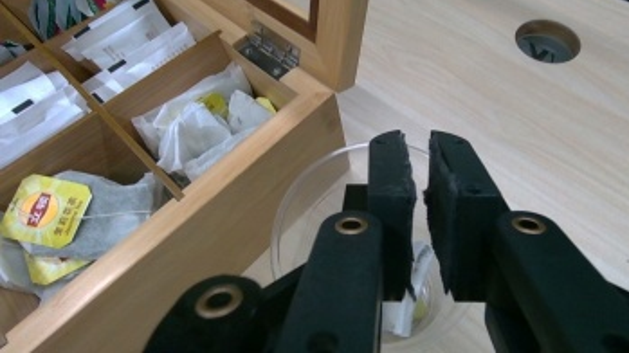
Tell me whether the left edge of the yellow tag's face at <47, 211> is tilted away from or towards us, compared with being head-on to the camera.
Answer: Away
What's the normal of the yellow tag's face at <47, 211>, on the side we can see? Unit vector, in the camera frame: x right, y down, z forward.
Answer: (-0.10, -0.19, -0.98)
